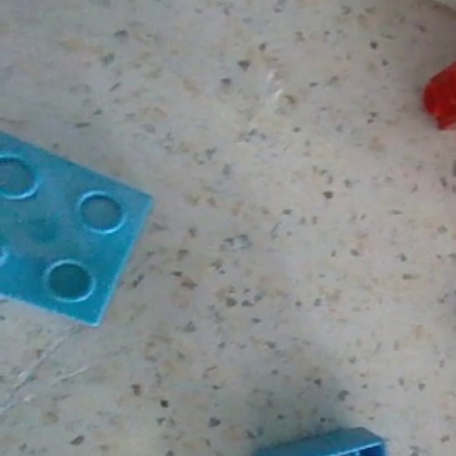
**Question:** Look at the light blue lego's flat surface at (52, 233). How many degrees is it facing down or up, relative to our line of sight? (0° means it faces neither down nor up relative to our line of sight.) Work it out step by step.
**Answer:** Normal (right, down, forward): [0.15, -0.07, -0.99]
Result: 3 degrees up

